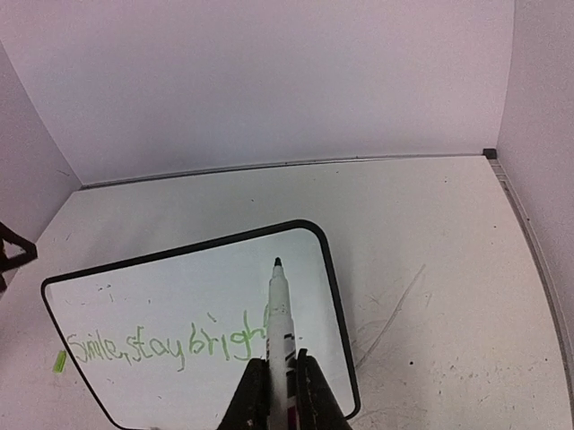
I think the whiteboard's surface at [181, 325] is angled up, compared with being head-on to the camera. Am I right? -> No.
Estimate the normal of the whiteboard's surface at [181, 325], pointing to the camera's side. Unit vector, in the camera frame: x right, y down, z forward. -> [-0.02, 0.22, -0.97]
